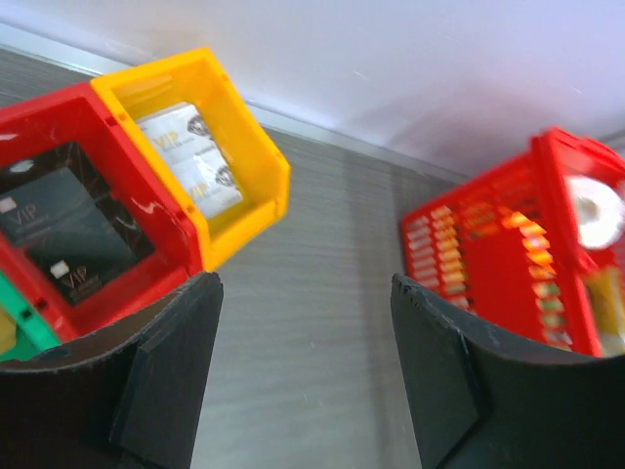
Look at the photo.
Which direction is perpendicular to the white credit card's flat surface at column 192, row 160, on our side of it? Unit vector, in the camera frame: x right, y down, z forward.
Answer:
[0.59, -0.21, -0.78]
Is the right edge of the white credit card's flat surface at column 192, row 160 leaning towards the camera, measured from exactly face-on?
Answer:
no
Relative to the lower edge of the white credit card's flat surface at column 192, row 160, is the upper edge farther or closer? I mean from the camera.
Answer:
farther
